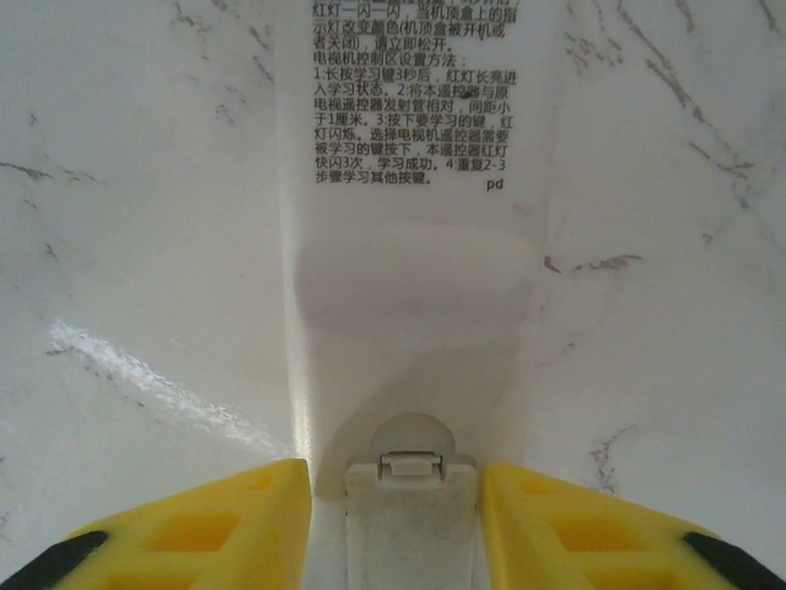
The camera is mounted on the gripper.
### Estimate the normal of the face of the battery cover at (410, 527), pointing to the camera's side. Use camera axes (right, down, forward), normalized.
x=0.00, y=0.29, z=-0.96

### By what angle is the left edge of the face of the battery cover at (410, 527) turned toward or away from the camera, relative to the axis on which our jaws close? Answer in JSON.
{"direction": "none", "degrees": 0}

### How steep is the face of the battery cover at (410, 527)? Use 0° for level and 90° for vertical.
2 degrees

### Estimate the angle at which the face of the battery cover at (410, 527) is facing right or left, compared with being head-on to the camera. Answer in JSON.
{"direction": "right", "degrees": 2}

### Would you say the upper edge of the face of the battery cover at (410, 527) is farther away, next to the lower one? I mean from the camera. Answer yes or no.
No

